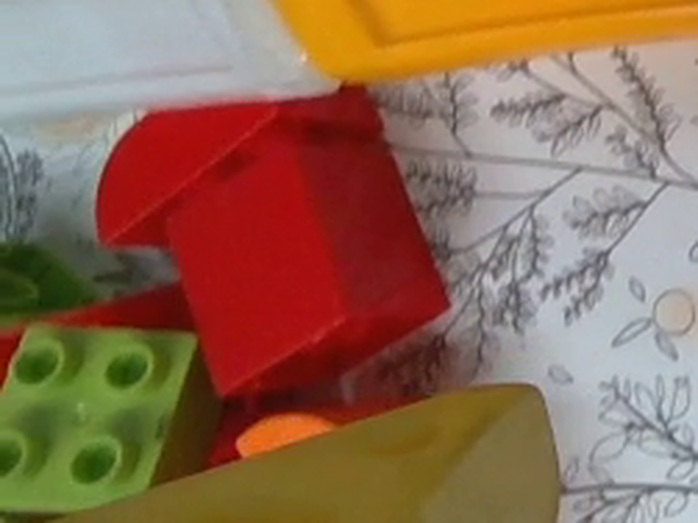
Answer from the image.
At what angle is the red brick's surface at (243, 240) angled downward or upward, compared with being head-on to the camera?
4 deg upward
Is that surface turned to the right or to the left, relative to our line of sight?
to the left
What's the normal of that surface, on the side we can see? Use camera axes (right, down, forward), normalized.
x=-0.63, y=-0.03, z=-0.78
